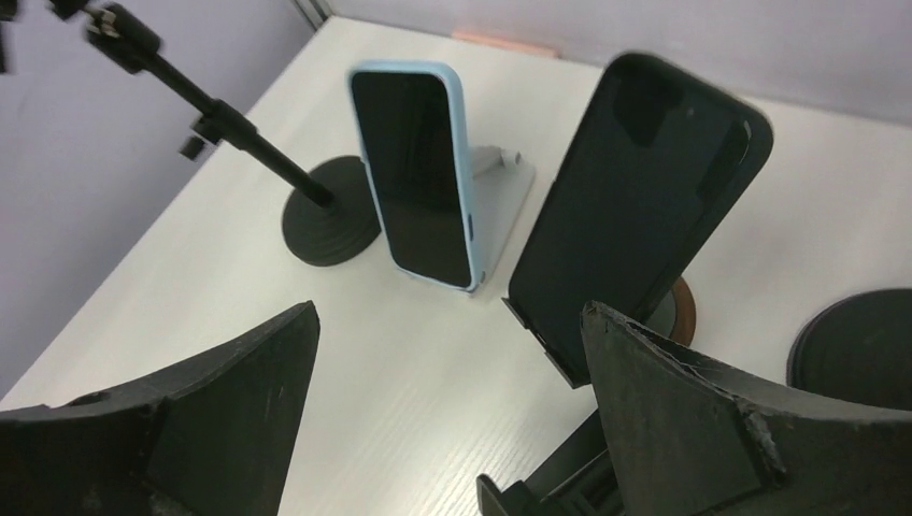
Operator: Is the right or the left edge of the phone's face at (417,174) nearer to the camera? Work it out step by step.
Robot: Normal (right, down, forward): [-0.53, 0.55, -0.65]
Result: right
